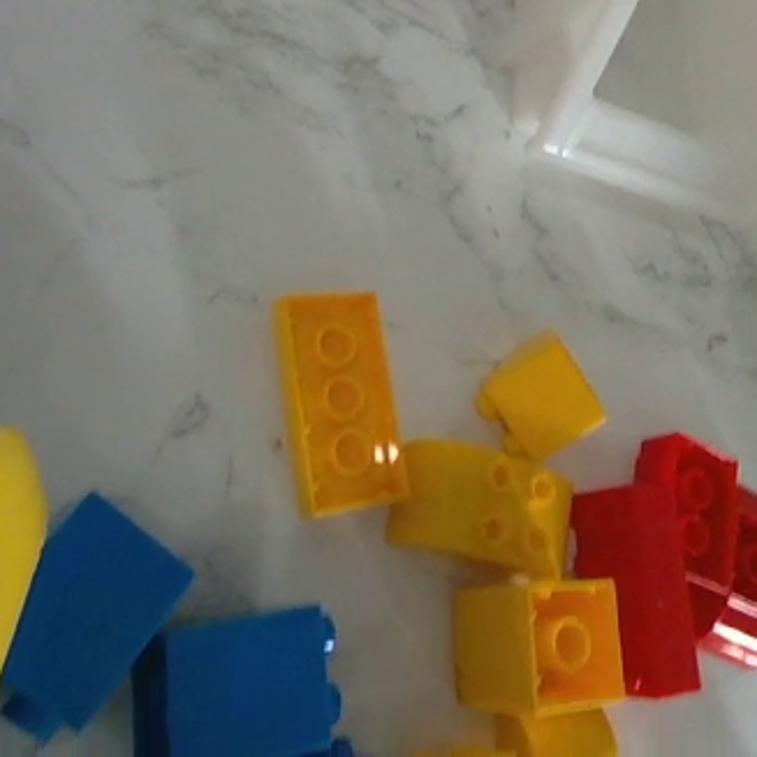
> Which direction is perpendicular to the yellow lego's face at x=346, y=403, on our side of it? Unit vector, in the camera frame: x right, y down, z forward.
[0.37, -0.19, -0.91]
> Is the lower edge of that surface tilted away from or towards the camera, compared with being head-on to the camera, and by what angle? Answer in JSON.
{"direction": "towards", "degrees": 10}
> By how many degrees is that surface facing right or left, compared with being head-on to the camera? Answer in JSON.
{"direction": "right", "degrees": 20}
